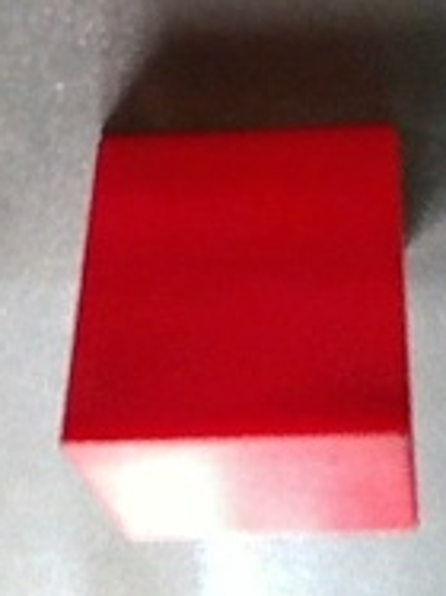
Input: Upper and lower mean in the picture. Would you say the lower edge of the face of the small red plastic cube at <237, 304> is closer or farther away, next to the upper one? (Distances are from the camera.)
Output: Closer.
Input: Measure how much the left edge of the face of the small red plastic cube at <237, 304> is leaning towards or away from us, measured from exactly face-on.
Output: 6° away from us.
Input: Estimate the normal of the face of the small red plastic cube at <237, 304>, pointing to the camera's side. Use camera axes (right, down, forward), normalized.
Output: [-0.10, -0.46, -0.88]
